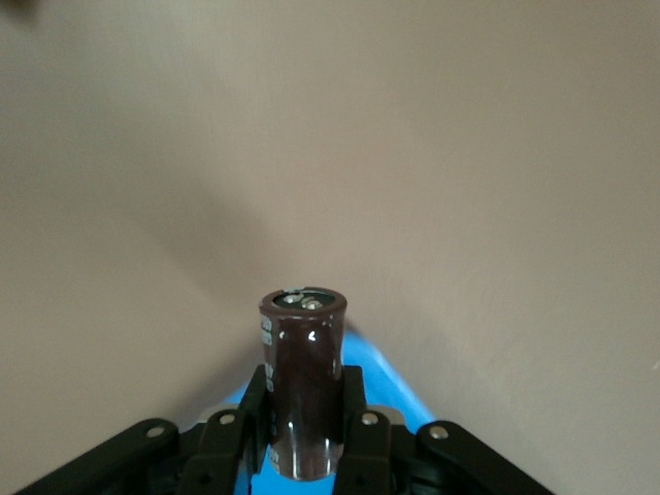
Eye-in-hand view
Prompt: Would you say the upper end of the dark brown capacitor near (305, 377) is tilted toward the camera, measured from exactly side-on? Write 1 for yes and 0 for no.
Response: 1

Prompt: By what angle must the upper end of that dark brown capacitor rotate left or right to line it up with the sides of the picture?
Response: turn it 1 degree right

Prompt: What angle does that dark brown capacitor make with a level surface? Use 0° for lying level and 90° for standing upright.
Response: 2 degrees

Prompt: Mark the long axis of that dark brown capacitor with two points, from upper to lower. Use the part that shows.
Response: (304, 287) and (307, 480)

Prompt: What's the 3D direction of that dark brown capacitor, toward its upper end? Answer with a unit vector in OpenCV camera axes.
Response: (0.00, -0.99, -0.15)

